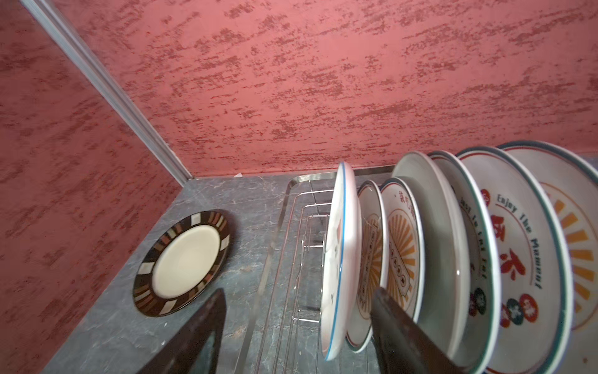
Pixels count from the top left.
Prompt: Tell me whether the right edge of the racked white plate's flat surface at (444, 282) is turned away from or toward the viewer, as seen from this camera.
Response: toward

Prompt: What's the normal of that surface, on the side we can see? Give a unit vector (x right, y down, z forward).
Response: x=-1.00, y=-0.07, z=-0.06

